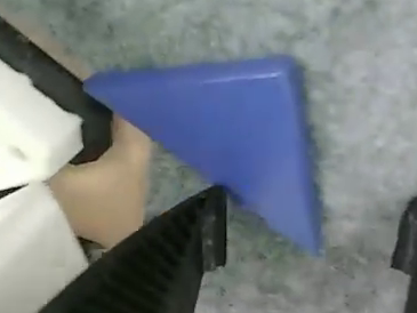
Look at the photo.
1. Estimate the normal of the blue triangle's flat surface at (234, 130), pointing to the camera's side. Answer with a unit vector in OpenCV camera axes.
[-0.39, 0.56, -0.73]
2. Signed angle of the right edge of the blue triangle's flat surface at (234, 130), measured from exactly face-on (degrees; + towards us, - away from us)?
24
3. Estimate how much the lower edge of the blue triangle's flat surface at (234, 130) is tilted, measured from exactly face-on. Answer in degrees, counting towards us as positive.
-34
